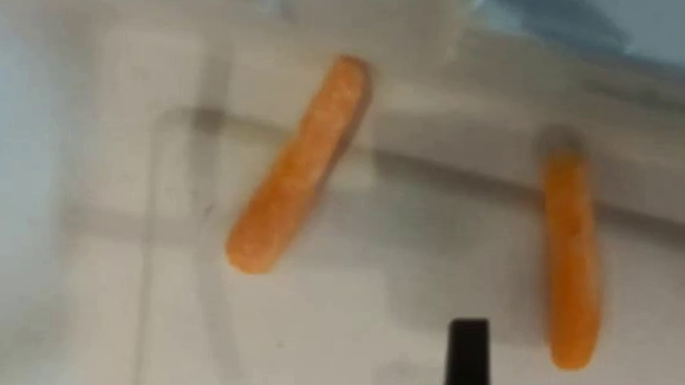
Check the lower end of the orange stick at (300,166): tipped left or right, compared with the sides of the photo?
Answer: Left.
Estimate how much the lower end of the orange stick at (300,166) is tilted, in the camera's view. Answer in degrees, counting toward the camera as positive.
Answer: -16
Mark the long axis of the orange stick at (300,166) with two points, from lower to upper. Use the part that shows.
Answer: (239,270) and (362,62)
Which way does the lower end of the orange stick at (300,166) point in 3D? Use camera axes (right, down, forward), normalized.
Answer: x=-0.50, y=0.82, z=0.27
